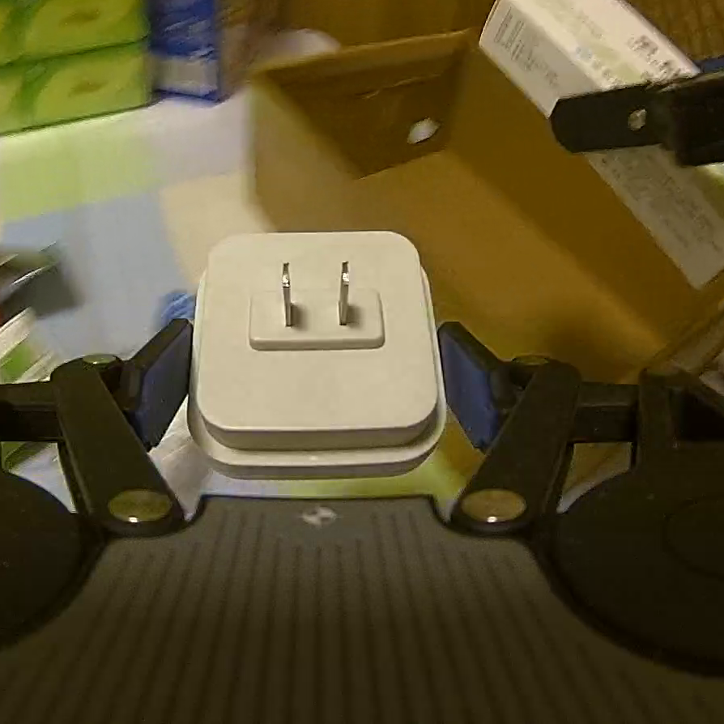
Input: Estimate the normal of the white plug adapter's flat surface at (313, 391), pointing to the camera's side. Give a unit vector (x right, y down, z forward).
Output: x=0.02, y=-0.48, z=-0.88
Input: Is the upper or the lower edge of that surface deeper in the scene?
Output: Upper
